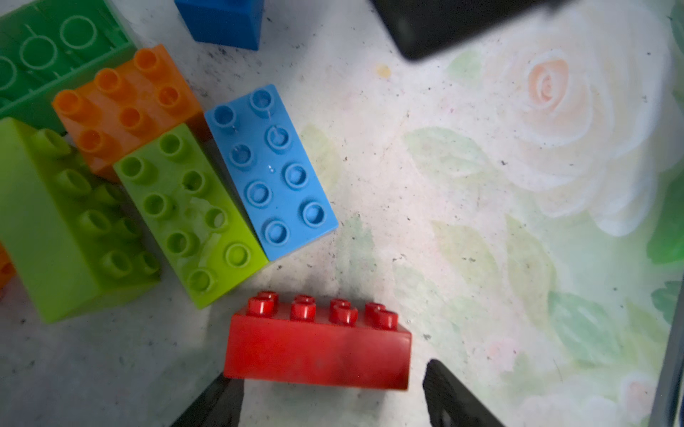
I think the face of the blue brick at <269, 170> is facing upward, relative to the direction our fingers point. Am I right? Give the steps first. Normal (right, down, forward): (0.13, -0.14, -0.98)
Fingers: (-0.03, -0.40, 0.92)
Result: yes
